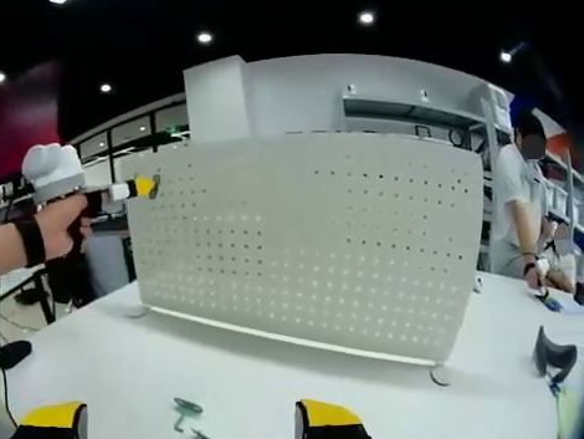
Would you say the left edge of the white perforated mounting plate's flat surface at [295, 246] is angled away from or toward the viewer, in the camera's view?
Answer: away
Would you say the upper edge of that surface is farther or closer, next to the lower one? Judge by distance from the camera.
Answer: closer
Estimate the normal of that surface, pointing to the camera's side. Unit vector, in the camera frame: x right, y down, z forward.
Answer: x=-0.22, y=0.14, z=-0.97
